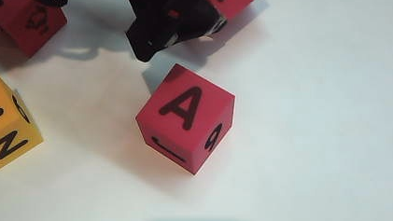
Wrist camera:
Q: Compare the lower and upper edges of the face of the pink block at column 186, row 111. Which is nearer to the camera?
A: lower
